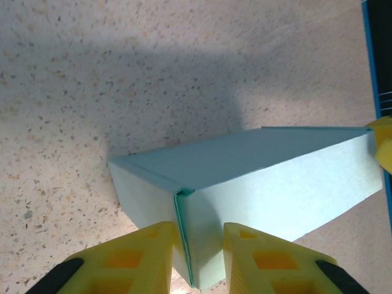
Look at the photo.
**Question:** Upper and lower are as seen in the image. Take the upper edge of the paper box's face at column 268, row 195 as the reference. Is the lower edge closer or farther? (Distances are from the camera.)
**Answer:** farther

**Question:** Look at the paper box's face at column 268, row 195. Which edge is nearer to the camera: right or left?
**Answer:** left

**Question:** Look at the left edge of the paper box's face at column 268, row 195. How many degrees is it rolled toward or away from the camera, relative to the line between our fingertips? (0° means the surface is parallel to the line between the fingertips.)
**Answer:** toward by 33 degrees

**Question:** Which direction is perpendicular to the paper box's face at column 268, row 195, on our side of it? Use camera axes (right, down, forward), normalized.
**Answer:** (0.52, 0.07, -0.85)

